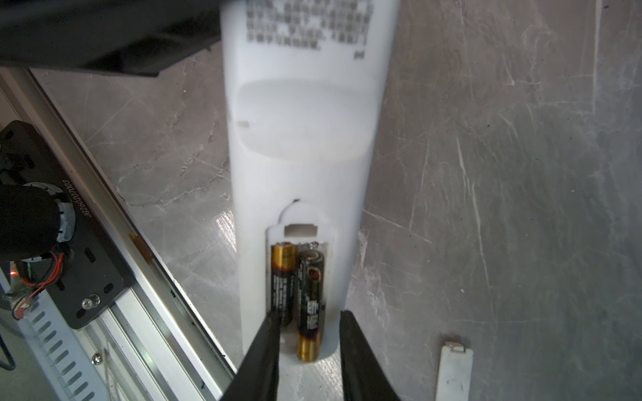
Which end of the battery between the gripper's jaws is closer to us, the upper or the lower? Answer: The upper end
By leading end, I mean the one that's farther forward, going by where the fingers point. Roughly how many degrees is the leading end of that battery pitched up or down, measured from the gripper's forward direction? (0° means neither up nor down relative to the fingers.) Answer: 73 deg up
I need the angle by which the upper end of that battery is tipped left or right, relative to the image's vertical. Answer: 2 deg right
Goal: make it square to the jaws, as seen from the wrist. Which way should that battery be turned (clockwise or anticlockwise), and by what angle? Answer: Turn it 2 deg anticlockwise
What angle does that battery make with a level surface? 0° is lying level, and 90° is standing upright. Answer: 12 deg
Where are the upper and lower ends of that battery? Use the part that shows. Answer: x=311, y=250 and x=307, y=361
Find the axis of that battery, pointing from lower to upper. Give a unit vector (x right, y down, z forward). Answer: [0.04, -0.98, -0.19]
